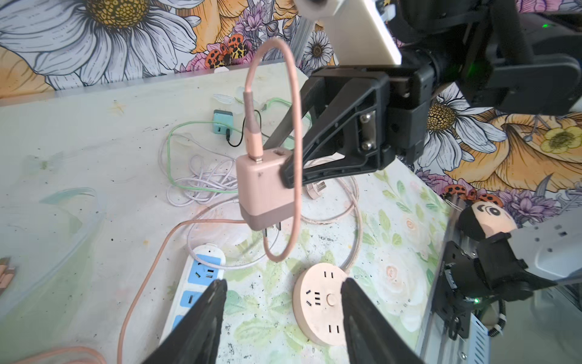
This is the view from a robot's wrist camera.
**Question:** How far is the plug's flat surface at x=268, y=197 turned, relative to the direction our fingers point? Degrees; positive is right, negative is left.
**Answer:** 27

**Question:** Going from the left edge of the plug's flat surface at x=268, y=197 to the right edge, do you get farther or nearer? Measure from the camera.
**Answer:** farther

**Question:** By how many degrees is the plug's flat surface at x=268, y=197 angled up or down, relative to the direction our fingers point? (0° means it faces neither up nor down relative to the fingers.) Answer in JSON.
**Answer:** {"direction": "up", "degrees": 7}

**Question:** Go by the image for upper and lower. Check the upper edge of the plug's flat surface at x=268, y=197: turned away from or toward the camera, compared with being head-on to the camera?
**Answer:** toward

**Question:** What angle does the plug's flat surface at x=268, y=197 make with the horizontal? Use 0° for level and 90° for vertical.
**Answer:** 53°

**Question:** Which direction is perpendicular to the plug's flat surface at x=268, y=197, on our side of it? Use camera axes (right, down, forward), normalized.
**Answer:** (0.48, 0.33, -0.81)

